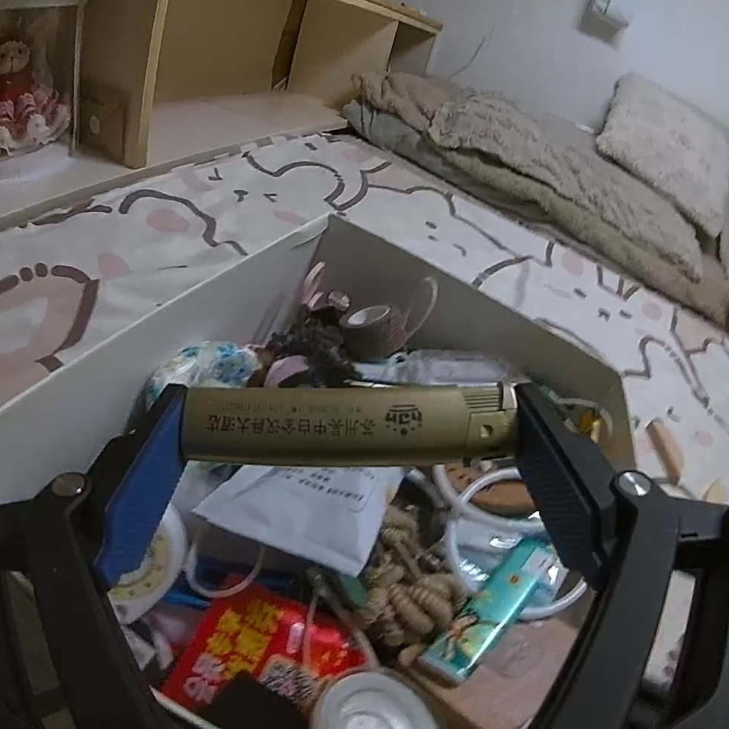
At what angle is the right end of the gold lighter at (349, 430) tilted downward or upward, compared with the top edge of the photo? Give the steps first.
Ends: right (517, 421); left (181, 424)
Result: up by 1 degree
